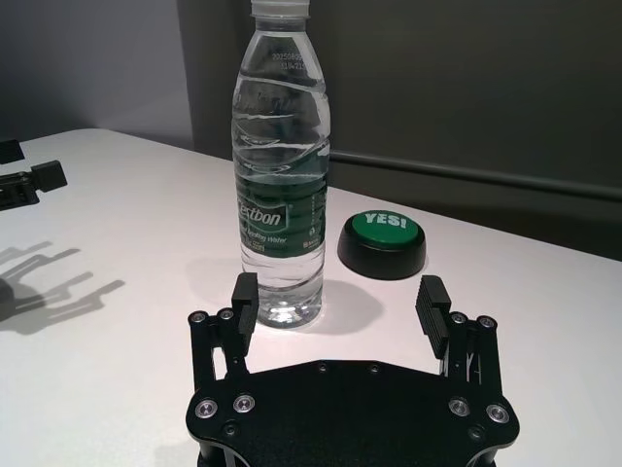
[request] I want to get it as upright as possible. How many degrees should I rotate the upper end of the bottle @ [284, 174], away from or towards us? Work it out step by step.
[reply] Ends: upper [277, 0]; lower [291, 327]
Axis, lower to upper (right, down, forward): [-0.01, -0.89, -0.46]
Up: [0.02, -0.86, -0.51]
Result: turn it 3° towards us
